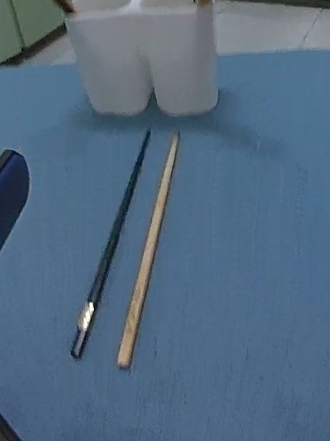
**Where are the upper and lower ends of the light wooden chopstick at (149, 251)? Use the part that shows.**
(176, 132) and (121, 368)

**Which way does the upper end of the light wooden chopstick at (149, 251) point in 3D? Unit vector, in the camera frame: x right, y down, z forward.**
(0.16, -0.78, 0.61)

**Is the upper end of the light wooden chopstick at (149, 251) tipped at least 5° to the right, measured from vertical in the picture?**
Yes.

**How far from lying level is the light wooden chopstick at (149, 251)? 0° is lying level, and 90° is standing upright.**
1°.

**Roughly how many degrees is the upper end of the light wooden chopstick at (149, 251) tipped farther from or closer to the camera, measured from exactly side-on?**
36° farther from the camera.

